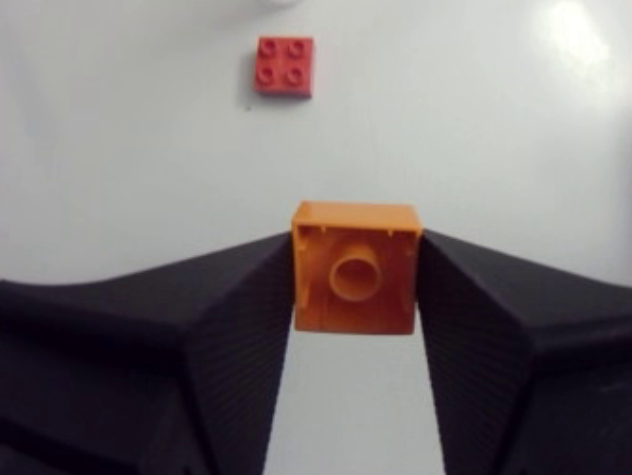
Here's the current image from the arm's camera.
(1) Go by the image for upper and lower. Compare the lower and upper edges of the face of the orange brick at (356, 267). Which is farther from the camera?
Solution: The lower edge
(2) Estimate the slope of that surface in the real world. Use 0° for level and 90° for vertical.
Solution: 14 deg
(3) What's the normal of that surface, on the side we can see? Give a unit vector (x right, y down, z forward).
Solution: [-0.11, 0.35, -0.93]
